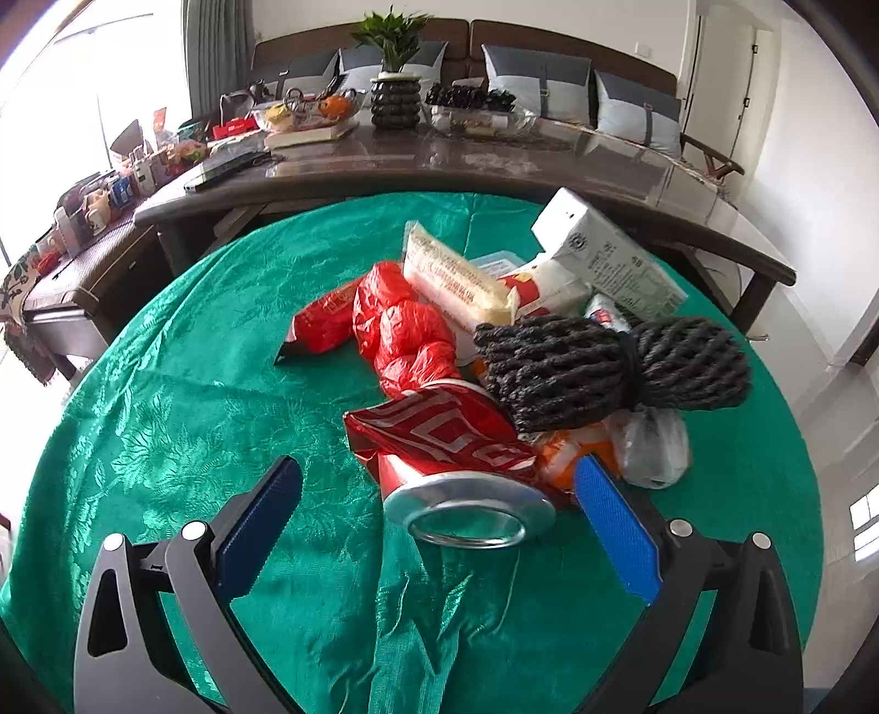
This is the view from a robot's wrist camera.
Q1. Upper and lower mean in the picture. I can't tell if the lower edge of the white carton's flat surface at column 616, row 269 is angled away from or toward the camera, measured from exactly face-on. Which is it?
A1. Away from the camera

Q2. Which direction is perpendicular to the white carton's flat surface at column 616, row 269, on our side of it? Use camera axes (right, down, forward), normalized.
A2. (-0.03, 0.68, -0.73)

